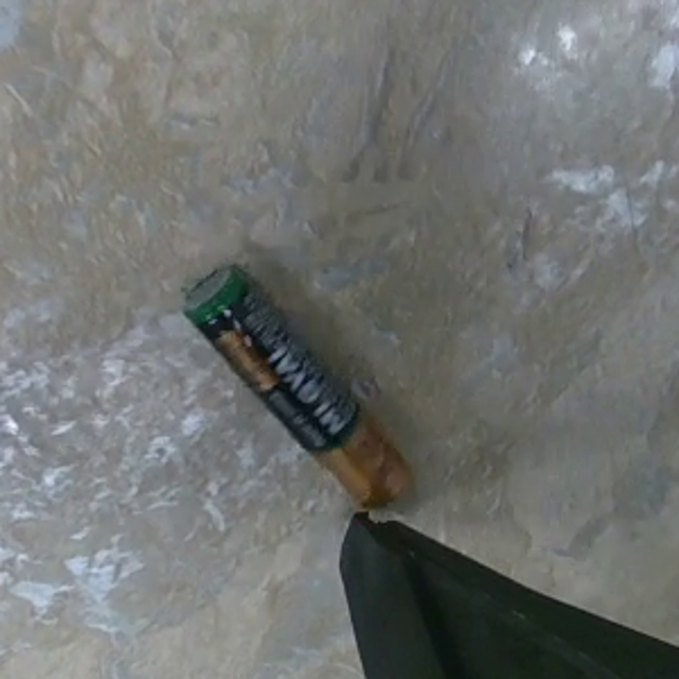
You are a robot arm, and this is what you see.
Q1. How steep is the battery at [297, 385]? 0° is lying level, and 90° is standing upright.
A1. 4°

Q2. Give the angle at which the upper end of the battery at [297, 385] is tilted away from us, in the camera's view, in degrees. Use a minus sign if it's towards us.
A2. -32

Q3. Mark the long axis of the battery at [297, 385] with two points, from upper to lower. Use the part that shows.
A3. [201, 277] and [397, 499]

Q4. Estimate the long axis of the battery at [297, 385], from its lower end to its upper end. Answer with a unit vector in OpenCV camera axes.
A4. x=-0.54, y=-0.67, z=-0.51

